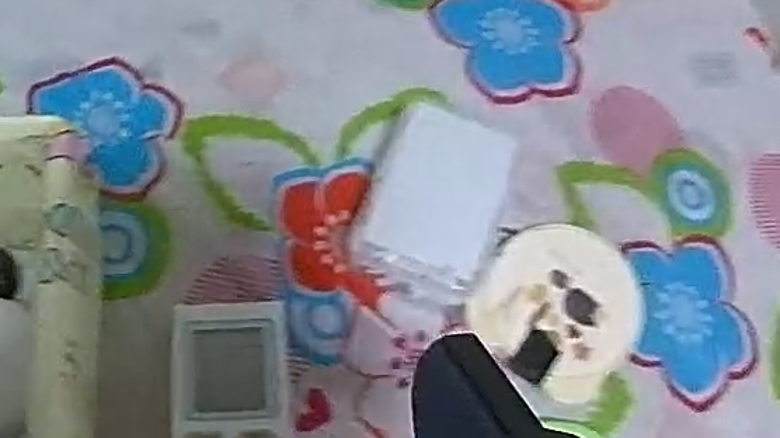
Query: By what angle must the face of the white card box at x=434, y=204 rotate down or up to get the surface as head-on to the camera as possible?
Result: Turn it 30 degrees down
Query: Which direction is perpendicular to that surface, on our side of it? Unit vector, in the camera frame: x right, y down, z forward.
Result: [0.18, -0.48, -0.86]
